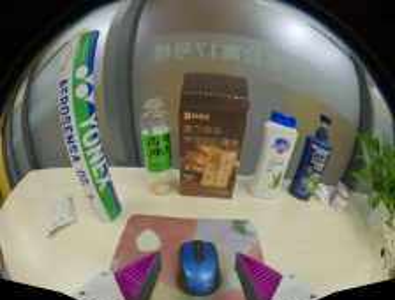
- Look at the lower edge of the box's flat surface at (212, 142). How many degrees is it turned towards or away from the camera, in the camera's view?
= Away by 20 deg.
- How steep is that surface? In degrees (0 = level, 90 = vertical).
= 89 deg.
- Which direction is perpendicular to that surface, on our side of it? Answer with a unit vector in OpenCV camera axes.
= [-0.07, 0.40, -0.91]
